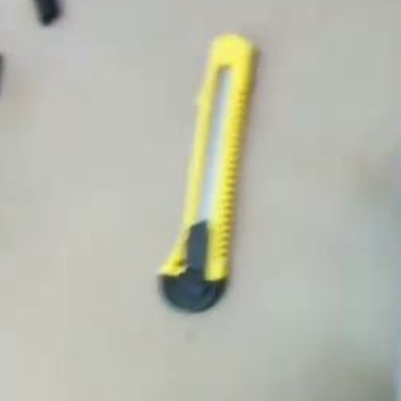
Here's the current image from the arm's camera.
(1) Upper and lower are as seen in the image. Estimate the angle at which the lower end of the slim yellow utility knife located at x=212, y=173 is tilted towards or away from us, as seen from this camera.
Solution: Towards by 10°
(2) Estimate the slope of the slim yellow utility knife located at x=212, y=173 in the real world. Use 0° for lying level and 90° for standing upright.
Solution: 3°
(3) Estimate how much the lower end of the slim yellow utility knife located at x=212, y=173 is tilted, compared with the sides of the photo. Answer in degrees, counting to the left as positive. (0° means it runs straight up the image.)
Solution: 9
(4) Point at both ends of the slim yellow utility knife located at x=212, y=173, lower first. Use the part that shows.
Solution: x=193, y=311 and x=238, y=35
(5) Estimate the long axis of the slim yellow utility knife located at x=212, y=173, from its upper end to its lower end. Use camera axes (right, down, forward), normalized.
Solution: x=-0.14, y=0.98, z=-0.12
